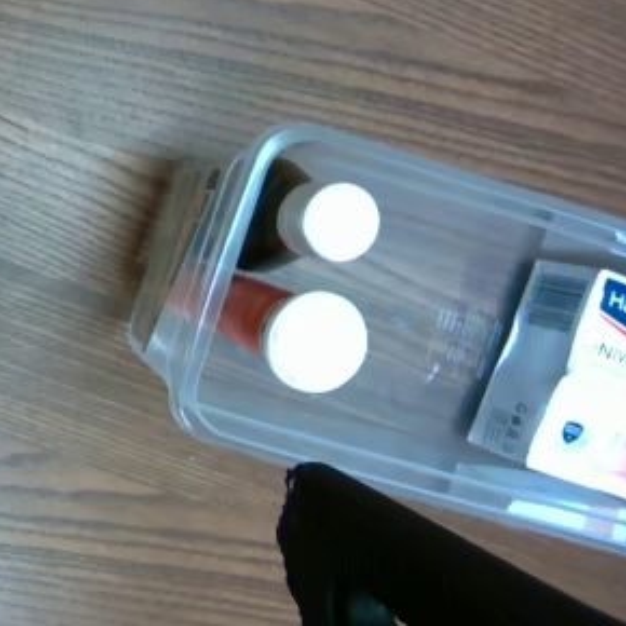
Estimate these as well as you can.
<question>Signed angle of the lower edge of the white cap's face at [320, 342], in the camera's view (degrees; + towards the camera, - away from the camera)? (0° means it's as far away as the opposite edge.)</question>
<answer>-5</answer>
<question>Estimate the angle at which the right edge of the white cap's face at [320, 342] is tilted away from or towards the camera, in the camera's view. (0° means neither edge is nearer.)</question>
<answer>29° away.</answer>
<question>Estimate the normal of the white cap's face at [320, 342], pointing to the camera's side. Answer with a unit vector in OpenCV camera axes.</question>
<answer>(0.48, 0.05, -0.87)</answer>
